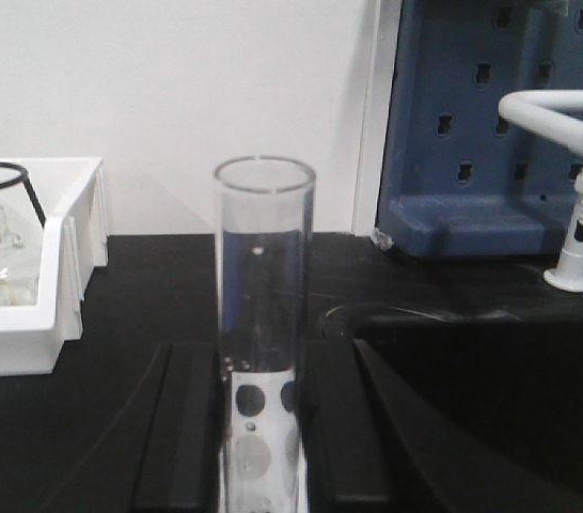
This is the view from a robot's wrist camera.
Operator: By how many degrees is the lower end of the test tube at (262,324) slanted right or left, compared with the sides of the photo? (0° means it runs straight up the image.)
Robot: 1 deg left
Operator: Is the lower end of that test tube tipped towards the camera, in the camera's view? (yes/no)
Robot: no
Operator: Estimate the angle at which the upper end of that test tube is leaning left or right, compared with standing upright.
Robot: 1 deg left
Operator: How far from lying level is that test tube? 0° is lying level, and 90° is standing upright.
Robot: 80 deg
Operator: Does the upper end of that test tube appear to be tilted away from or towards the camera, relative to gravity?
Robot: away
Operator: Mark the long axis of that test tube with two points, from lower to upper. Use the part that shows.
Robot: (259,512) and (264,156)
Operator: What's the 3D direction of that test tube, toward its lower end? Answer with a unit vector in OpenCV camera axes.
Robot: x=-0.03, y=0.96, z=0.26
